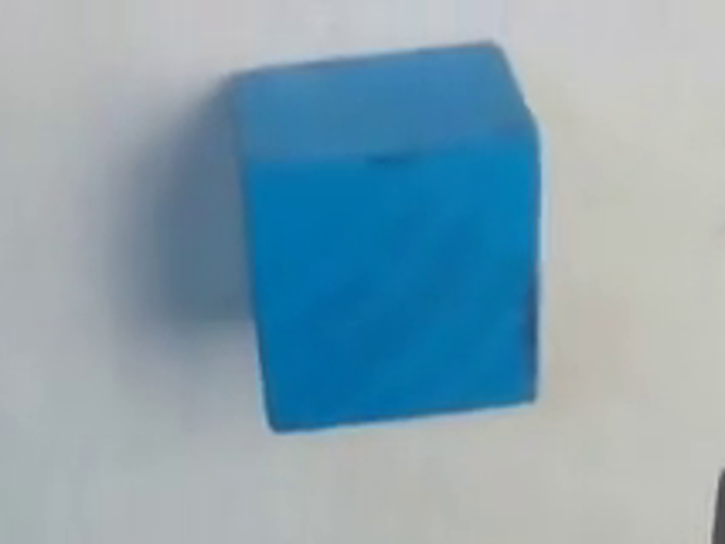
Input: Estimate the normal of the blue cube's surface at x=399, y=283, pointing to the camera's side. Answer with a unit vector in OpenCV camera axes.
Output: x=0.07, y=0.38, z=-0.92
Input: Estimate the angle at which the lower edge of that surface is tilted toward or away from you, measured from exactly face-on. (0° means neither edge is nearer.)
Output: Away from me by 23 degrees.
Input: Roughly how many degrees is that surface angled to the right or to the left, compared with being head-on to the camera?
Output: To the right by 5 degrees.
